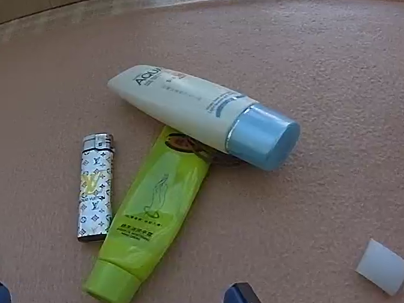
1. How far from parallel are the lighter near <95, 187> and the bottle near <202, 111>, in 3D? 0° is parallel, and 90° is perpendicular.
45°
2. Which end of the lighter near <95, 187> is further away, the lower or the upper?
the upper end
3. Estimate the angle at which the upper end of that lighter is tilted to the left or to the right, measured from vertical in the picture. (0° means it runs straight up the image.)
to the right by 2°
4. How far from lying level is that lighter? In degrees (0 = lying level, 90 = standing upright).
0°
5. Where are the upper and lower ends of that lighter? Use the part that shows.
<97, 133> and <93, 242>
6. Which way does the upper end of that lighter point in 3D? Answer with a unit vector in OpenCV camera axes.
x=-0.12, y=-0.80, z=0.58
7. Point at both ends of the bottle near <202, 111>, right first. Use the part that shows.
<291, 154> and <112, 73>
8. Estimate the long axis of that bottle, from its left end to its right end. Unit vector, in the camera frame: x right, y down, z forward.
x=0.77, y=0.41, z=-0.50
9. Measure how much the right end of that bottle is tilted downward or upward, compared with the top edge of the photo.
downward by 24°
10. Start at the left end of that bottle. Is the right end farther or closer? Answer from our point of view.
closer
